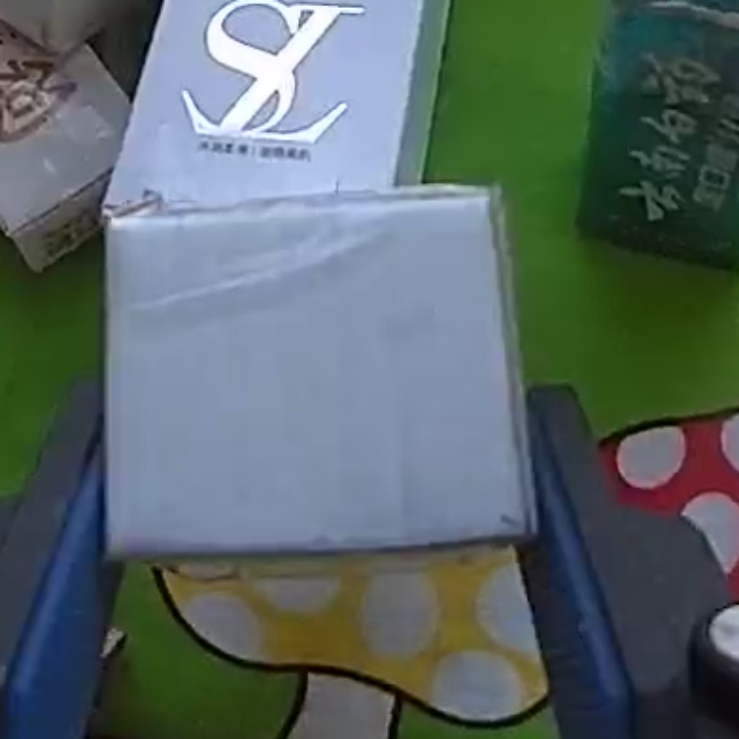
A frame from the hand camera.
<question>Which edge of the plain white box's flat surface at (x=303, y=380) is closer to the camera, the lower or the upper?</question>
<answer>The lower edge</answer>
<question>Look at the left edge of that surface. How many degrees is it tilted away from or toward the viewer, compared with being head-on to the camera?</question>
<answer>Away from the viewer by 4°</answer>
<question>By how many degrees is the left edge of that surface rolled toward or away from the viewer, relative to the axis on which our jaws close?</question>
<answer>Away from the viewer by 3°</answer>
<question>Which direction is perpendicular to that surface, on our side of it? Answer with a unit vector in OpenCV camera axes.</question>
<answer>(-0.02, -0.22, -0.97)</answer>
